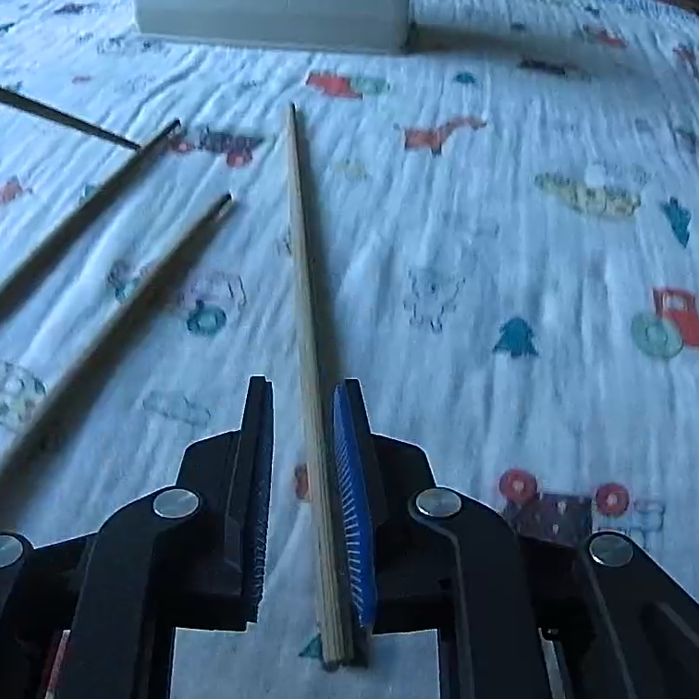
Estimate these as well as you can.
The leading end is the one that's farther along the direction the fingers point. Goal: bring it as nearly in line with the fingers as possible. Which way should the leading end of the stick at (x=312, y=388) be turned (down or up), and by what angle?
Turn it down by 32 degrees
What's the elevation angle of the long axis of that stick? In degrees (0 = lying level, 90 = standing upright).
2 degrees
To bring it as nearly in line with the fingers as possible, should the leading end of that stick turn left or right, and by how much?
Turn it right by 4 degrees
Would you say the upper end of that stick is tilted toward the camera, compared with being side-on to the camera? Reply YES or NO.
NO
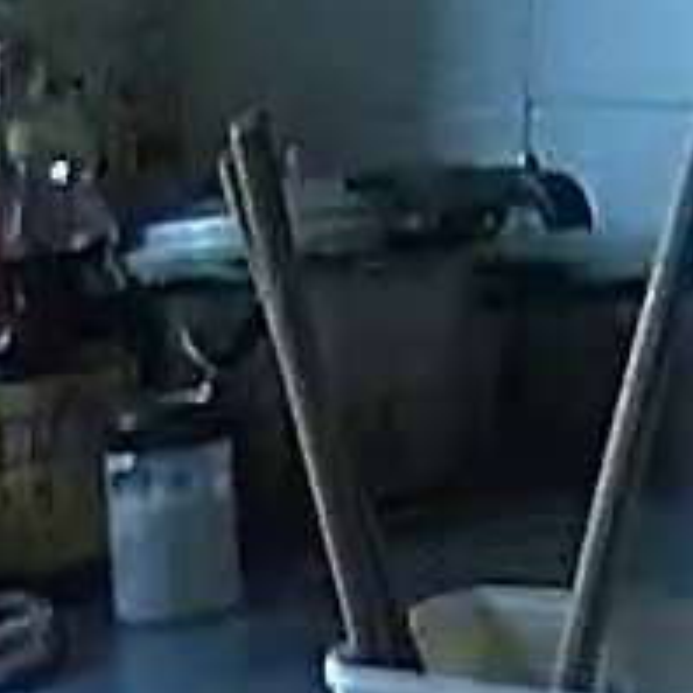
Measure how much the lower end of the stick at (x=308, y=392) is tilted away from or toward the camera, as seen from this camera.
Toward the camera by 6 degrees
